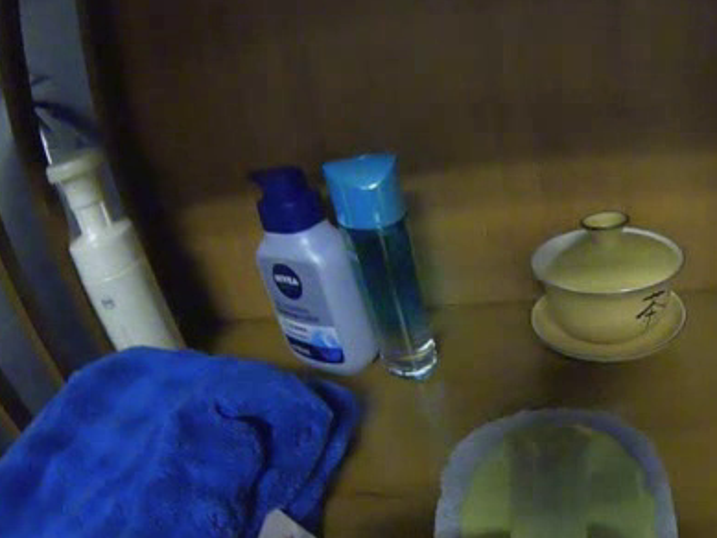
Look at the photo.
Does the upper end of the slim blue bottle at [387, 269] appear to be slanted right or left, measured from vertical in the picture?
Left.

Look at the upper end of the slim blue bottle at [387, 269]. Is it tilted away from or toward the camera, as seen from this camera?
Toward.

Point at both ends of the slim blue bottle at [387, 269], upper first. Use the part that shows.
[355, 156] and [423, 381]

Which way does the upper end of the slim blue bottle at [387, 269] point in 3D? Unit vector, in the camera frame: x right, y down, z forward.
(-0.26, -0.85, -0.46)

